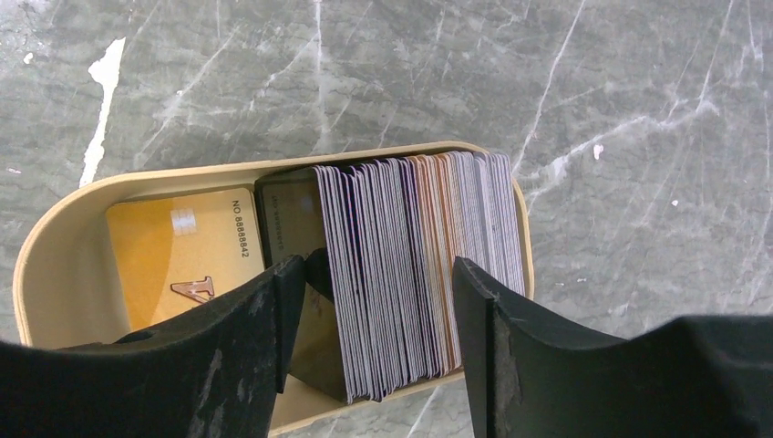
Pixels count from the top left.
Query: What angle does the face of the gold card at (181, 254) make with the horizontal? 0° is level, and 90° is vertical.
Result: 1°.
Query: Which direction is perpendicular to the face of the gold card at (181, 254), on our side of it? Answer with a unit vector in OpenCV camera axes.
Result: x=0.32, y=0.02, z=-0.95
